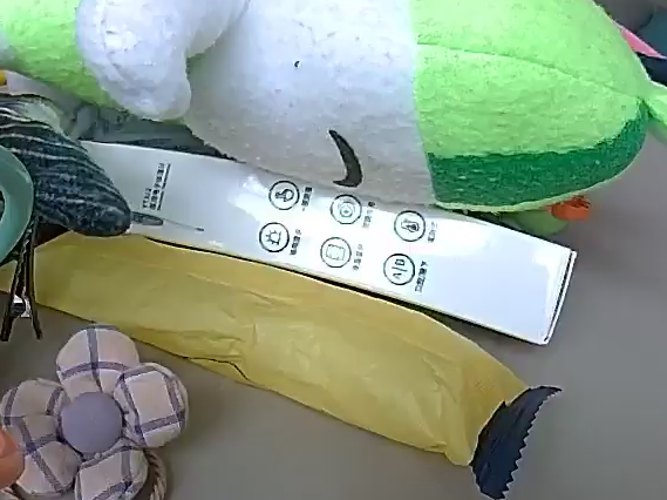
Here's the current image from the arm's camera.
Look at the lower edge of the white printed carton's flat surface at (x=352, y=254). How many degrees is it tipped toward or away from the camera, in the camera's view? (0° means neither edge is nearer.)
6° toward

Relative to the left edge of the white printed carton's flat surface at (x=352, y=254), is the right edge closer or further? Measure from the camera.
Closer

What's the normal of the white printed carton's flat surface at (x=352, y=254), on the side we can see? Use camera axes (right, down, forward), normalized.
x=-0.22, y=-0.10, z=-0.97

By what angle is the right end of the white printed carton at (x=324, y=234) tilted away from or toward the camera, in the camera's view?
16° toward

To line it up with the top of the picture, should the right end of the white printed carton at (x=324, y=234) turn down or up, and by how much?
Turn it 15° up

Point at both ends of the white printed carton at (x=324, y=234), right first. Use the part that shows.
(x=562, y=310) and (x=79, y=184)

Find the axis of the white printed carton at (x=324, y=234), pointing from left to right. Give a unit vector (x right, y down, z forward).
x=0.94, y=0.25, z=-0.23

